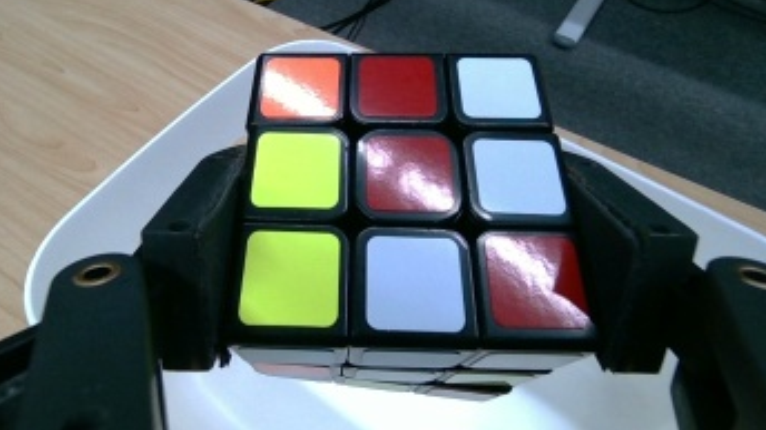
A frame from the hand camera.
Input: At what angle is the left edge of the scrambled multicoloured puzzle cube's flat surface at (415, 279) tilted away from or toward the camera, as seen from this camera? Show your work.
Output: Normal (right, down, forward): x=0.04, y=-0.40, z=-0.92
Result: toward the camera by 6 degrees
